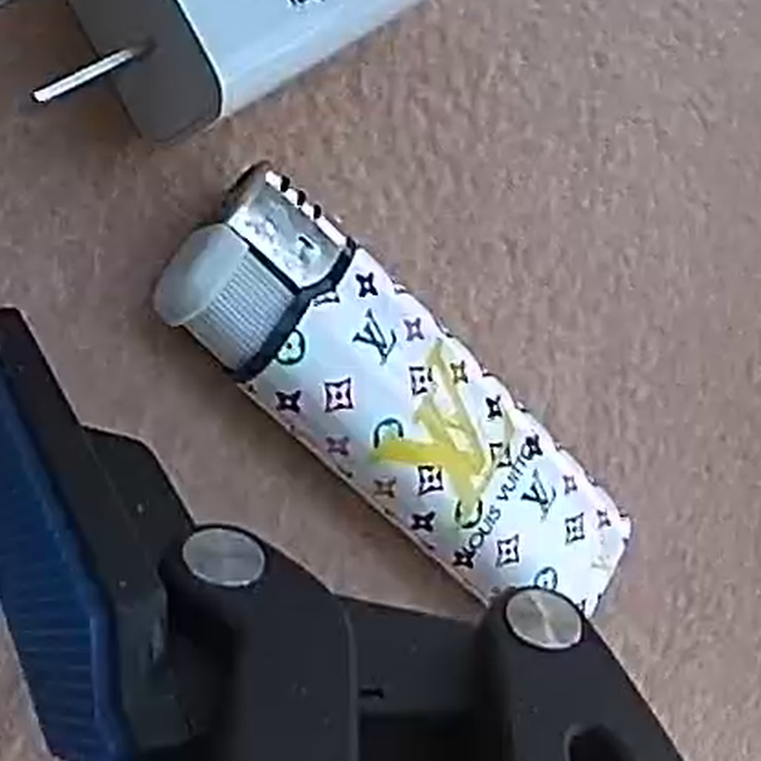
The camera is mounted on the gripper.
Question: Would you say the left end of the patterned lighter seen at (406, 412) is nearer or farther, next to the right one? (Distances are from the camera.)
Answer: nearer

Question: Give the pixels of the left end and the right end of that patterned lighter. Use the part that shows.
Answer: (199, 225) and (602, 601)

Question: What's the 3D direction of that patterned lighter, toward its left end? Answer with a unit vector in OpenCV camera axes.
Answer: x=-0.68, y=-0.60, z=-0.42

